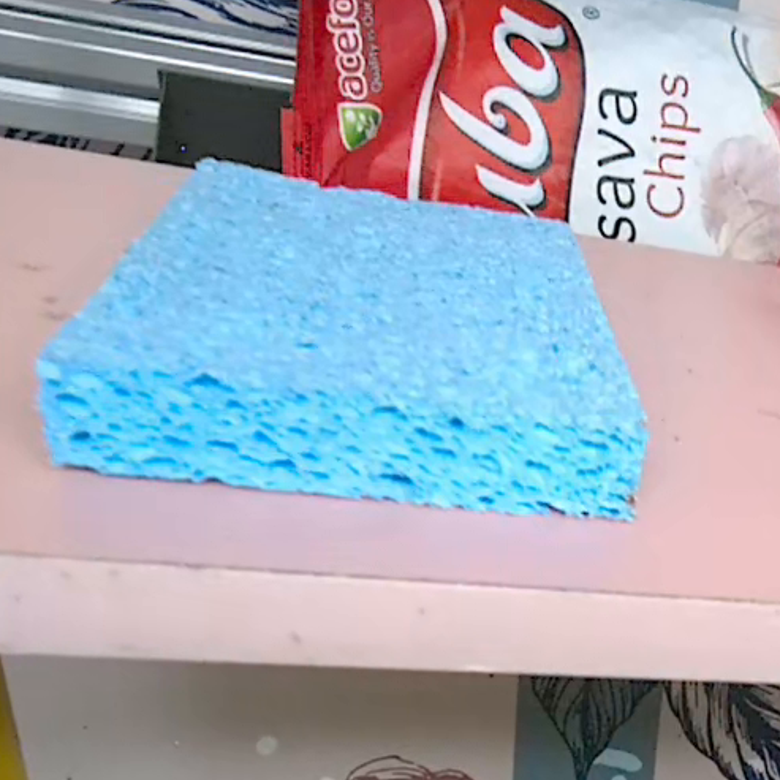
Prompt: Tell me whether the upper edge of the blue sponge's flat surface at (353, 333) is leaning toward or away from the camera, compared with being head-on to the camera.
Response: away

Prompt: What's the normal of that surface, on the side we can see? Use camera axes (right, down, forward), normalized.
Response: [0.06, -0.94, -0.33]

